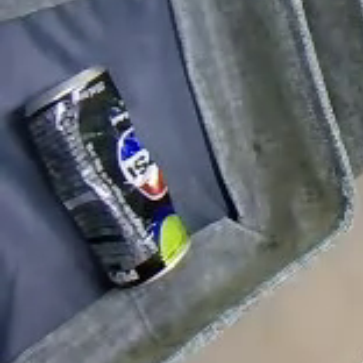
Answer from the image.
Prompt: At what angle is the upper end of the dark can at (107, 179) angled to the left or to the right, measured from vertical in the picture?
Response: Left by 28 degrees.

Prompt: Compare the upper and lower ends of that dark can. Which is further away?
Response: Lower.

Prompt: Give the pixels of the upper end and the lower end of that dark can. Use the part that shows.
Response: (58, 81) and (161, 275)

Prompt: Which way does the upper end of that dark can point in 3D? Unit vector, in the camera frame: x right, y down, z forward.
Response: (-0.49, -0.84, -0.24)

